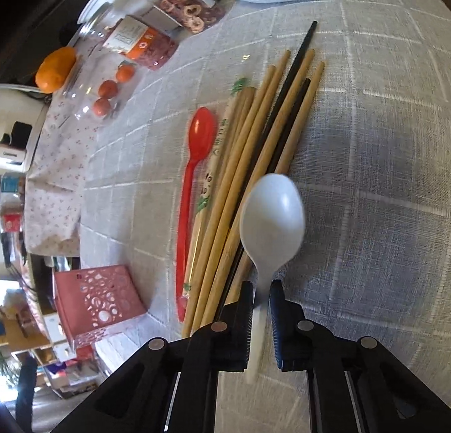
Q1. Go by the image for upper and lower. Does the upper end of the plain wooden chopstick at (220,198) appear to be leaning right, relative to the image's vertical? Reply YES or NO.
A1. YES

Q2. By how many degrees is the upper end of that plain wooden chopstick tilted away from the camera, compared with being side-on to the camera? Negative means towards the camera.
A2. -4

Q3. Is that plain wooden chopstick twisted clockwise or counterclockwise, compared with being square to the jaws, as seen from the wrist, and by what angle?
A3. clockwise by 19 degrees

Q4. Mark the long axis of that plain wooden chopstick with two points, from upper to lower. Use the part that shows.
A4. (273,65) and (184,338)

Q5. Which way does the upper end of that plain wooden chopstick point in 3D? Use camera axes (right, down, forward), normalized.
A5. [0.30, -0.95, -0.11]

